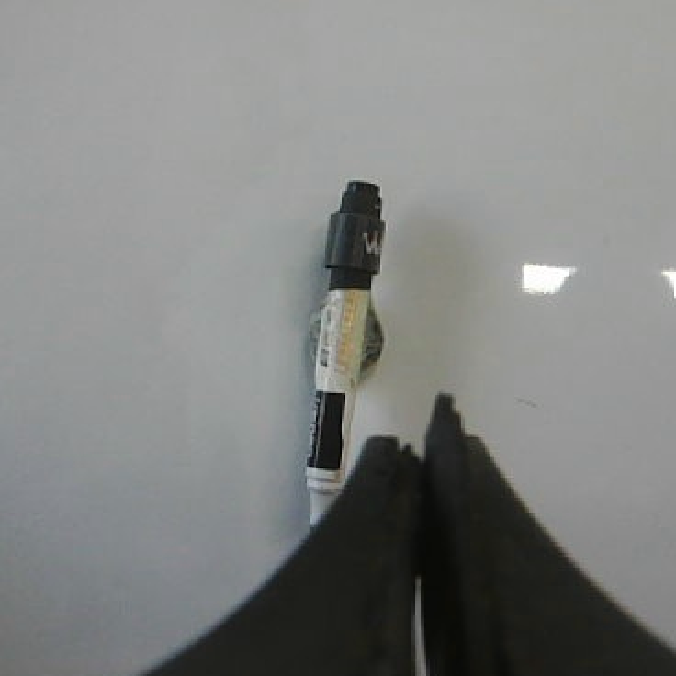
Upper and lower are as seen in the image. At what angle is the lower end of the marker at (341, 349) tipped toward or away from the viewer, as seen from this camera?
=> 3 degrees away
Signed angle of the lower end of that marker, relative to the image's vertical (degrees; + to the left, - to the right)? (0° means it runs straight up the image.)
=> 7
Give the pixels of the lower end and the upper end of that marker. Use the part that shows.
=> (318, 523) and (363, 182)
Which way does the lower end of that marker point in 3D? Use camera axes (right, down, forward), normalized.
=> (-0.13, 0.99, 0.03)
